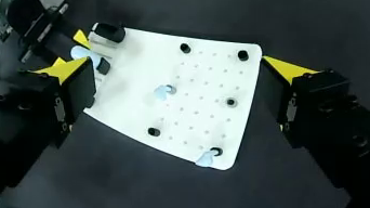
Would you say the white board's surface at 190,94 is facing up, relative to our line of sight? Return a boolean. true
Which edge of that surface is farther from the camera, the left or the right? left
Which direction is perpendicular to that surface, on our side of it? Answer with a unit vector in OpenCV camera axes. x=-0.35, y=-0.22, z=-0.91
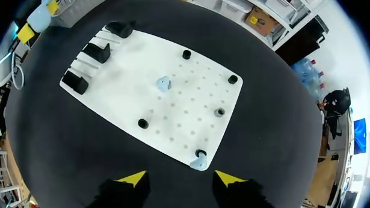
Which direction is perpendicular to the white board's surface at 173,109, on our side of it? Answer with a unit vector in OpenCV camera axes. x=0.14, y=-0.30, z=-0.94
